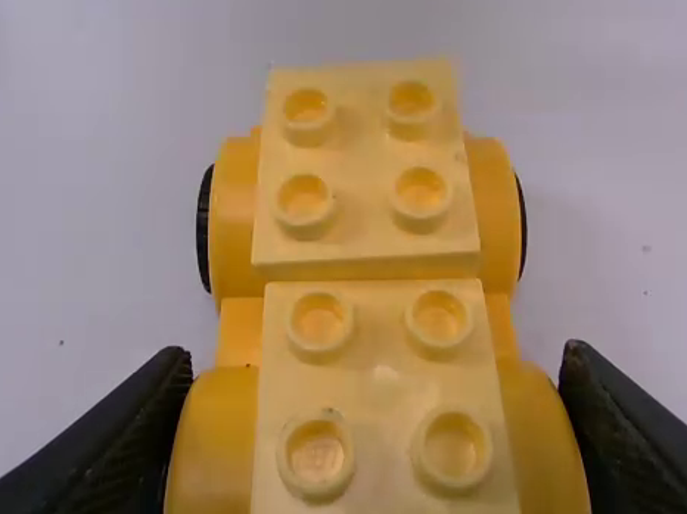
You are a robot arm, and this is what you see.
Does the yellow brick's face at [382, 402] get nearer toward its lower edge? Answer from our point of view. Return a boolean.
True
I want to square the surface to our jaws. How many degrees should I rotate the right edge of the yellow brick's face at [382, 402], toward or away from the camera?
Turn it 2 degrees toward the camera.
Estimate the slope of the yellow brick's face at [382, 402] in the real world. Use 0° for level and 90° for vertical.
3 degrees.
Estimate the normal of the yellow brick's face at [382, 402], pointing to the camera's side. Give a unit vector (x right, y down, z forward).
(-0.02, -0.45, -0.89)
